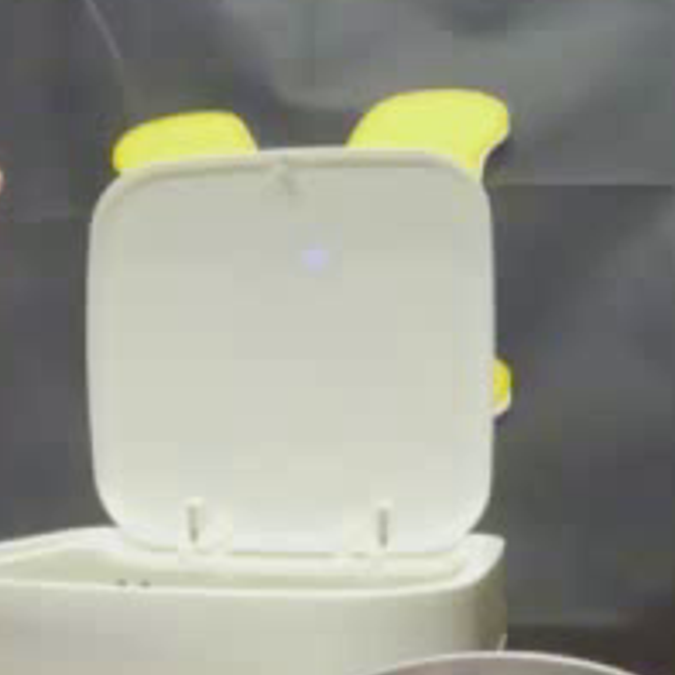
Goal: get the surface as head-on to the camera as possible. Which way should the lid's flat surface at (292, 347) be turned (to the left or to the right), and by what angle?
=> turn it 15 degrees to the right
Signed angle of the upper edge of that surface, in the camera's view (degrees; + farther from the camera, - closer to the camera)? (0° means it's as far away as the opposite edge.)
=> 1
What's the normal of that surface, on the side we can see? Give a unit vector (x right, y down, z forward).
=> (-0.23, -0.03, -0.97)
